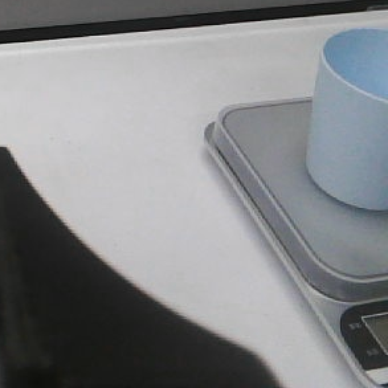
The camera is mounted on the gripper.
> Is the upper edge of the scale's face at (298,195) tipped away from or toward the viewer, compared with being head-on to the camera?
away
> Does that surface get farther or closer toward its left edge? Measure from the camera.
closer
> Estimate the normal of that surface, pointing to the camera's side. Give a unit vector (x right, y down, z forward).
(0.14, -0.72, -0.68)
